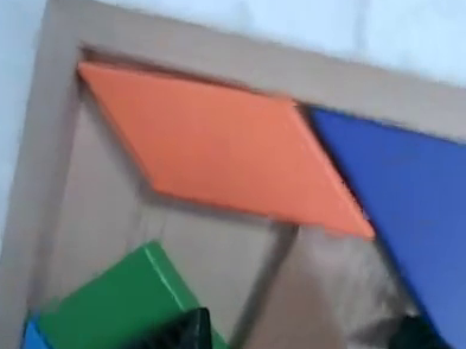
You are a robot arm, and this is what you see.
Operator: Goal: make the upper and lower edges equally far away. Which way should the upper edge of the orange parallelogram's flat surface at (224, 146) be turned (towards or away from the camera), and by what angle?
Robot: Turn it away from the camera by 7°.
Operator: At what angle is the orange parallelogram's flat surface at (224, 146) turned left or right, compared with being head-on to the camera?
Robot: Left by 13°.
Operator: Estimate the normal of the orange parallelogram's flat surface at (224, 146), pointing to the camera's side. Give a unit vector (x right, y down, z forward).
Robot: [-0.21, 0.17, -0.96]
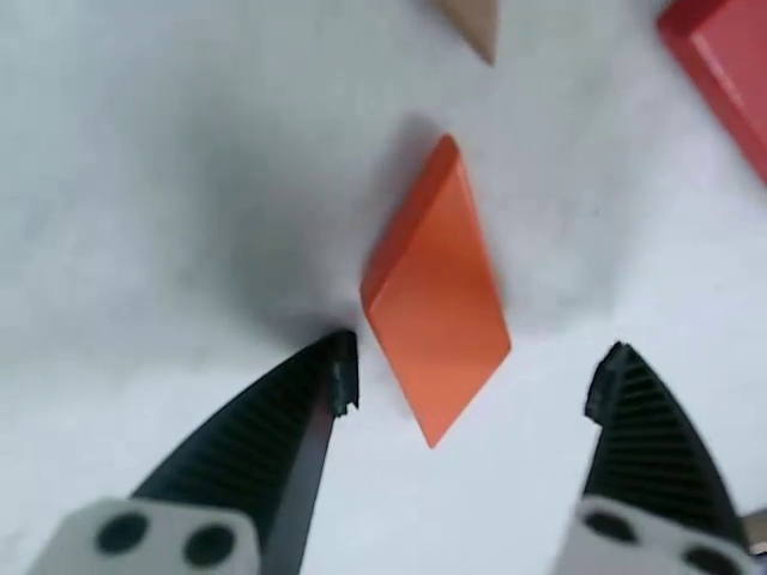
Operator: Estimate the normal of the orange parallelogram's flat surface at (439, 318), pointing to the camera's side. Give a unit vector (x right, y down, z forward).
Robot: [0.28, 0.49, -0.83]
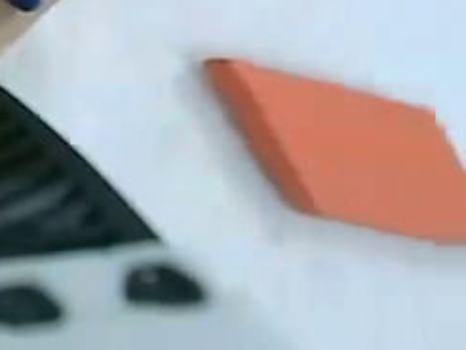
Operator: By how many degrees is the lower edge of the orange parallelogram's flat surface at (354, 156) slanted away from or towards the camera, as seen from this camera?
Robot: Towards by 4°.
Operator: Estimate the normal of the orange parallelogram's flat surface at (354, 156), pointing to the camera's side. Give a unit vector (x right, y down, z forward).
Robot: [0.60, -0.02, -0.80]
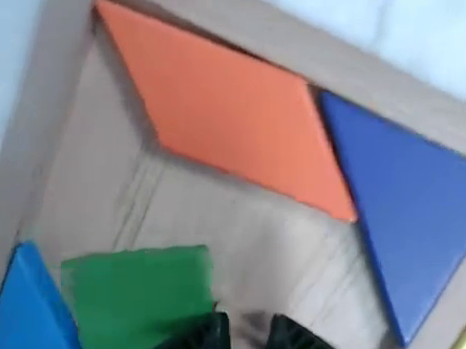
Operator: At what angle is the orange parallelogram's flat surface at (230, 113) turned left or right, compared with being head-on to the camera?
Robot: Left by 8°.
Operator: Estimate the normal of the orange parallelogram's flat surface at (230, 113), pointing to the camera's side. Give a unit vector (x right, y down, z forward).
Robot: [-0.13, 0.22, -0.97]
